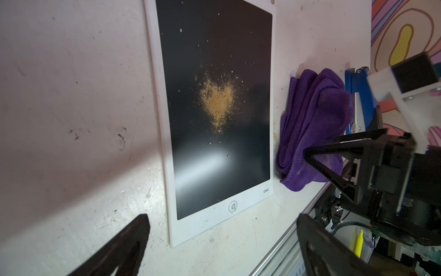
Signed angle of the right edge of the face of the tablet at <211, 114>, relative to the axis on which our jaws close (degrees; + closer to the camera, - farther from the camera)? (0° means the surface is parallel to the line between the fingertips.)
-33

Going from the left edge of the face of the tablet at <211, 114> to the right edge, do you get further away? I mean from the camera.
yes

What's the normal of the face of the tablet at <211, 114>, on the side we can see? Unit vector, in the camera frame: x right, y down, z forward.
[0.55, 0.12, -0.83]

